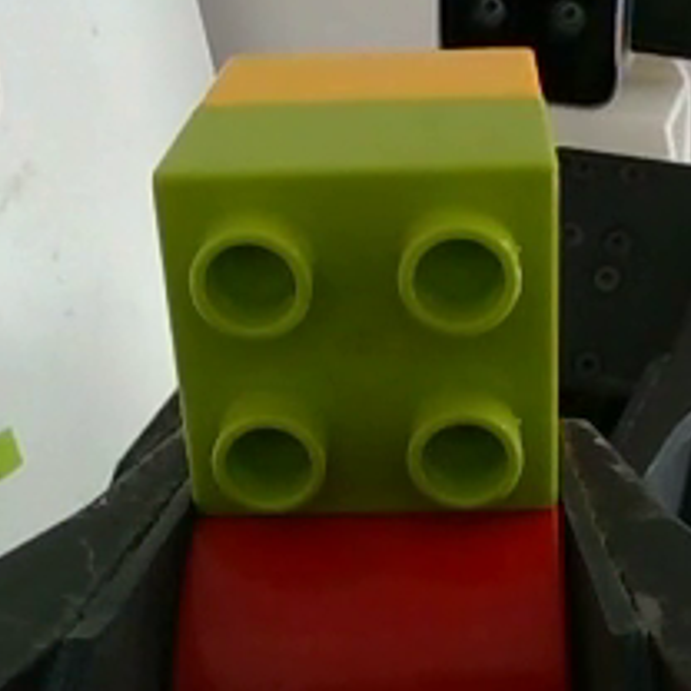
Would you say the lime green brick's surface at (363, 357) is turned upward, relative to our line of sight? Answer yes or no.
no

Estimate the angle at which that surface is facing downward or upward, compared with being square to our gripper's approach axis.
up by 30 degrees

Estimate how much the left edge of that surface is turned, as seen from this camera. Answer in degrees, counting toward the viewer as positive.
-1

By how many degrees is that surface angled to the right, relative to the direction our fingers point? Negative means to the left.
4

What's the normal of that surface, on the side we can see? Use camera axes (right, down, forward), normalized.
x=-0.03, y=0.39, z=-0.92

